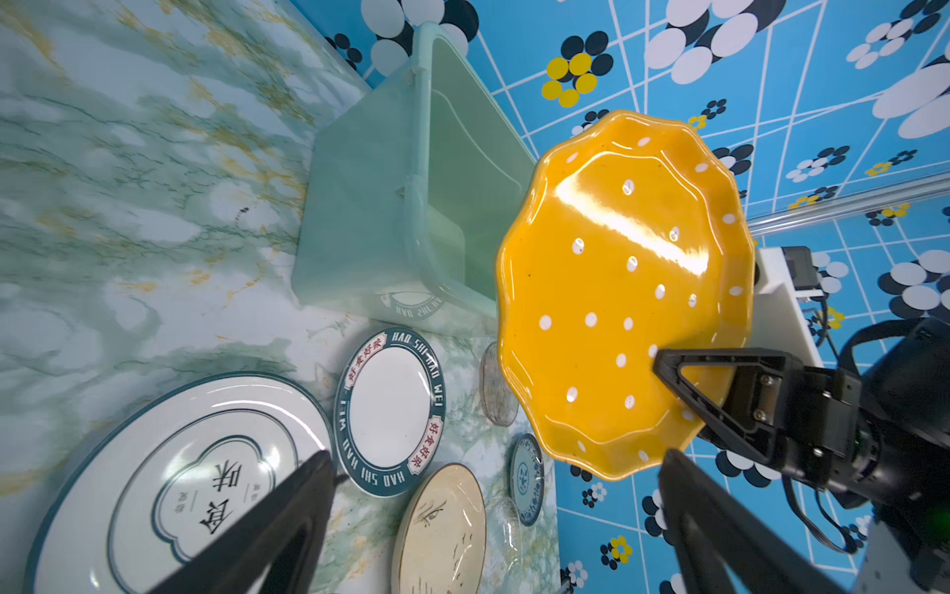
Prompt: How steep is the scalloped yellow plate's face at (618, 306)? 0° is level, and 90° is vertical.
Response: 42 degrees.

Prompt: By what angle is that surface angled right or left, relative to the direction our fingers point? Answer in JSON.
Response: {"direction": "right", "degrees": 24}

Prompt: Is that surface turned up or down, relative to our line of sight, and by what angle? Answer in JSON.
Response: {"direction": "down", "degrees": 8}

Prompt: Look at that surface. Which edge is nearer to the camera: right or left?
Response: The left edge.

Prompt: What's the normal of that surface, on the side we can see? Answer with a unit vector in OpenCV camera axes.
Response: (0.33, 0.09, -0.94)

